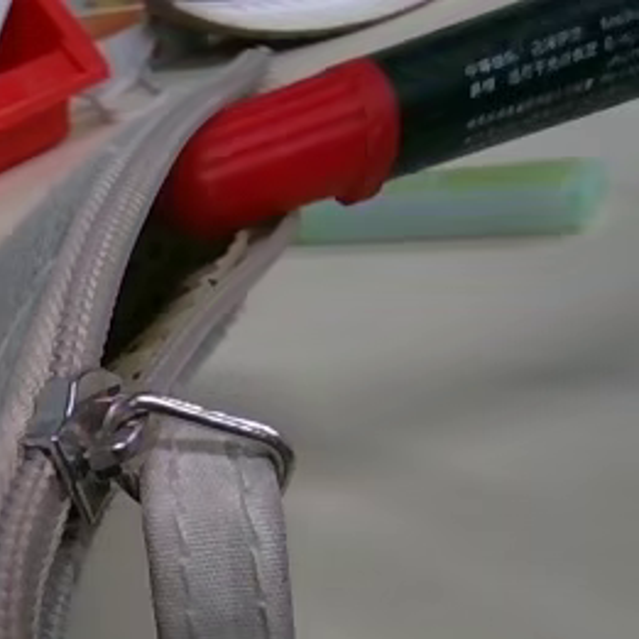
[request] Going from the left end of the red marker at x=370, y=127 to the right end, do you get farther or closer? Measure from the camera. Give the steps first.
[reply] Ends: right x=638, y=35; left x=160, y=196
Axis, left to right (right, down, forward): [0.86, -0.26, 0.45]
Result: farther
